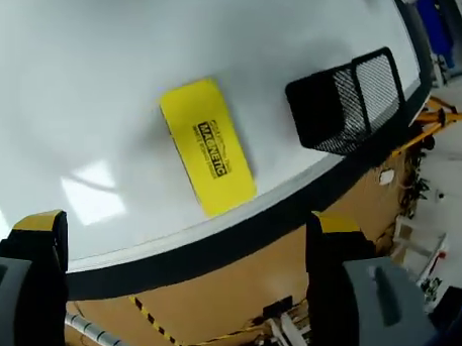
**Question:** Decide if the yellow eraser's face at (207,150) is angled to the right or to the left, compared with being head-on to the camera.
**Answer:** right

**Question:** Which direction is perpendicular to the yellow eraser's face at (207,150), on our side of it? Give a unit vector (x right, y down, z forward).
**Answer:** [0.28, 0.22, -0.93]

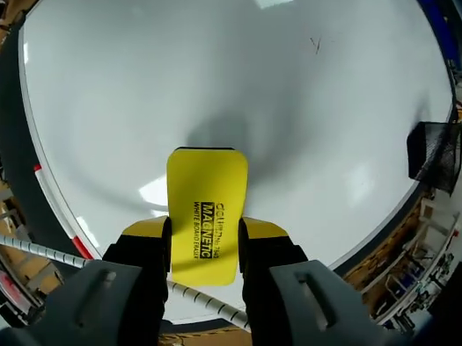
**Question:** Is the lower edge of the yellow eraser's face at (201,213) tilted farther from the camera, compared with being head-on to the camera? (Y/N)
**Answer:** Y

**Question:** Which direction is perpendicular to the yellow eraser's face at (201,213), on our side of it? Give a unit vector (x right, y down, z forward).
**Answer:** [0.12, 0.21, -0.97]

